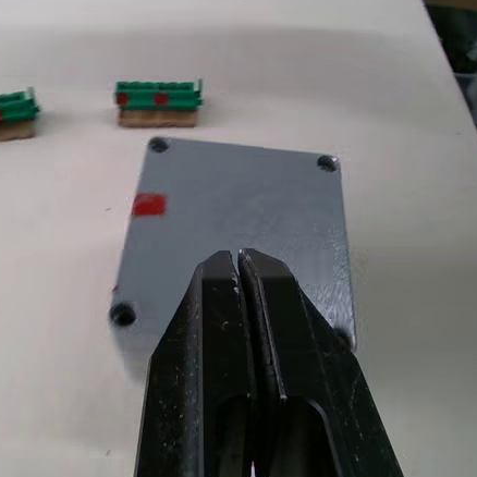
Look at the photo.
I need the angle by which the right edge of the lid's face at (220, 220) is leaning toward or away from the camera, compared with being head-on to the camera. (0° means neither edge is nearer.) 5 deg away from the camera
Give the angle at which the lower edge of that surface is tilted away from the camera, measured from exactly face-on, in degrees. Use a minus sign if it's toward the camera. -34
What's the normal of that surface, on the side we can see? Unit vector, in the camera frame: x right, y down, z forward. x=0.10, y=-0.53, z=-0.84
